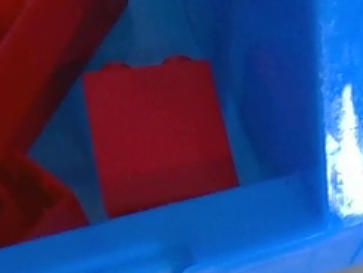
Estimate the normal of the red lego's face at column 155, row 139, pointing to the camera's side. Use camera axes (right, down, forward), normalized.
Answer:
[-0.04, -0.50, -0.87]
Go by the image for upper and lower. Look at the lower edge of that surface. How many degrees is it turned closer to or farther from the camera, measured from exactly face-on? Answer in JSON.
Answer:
{"direction": "closer", "degrees": 30}
